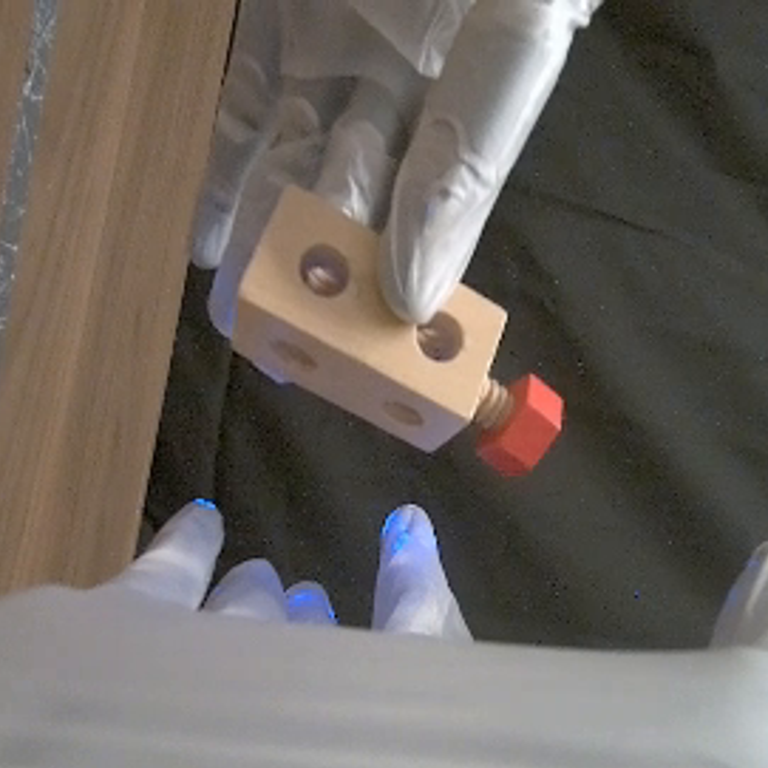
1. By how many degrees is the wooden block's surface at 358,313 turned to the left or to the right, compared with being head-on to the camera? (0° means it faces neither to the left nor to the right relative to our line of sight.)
11° right
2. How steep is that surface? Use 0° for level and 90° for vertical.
81°
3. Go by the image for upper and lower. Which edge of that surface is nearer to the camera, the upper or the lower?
lower
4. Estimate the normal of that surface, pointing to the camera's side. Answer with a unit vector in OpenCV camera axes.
(0.21, -0.31, -0.92)
